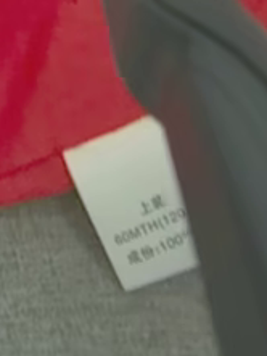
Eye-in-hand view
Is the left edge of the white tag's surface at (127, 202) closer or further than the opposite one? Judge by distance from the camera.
Closer
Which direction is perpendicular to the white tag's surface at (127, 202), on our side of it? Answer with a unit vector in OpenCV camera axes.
(0.22, -0.10, -0.97)
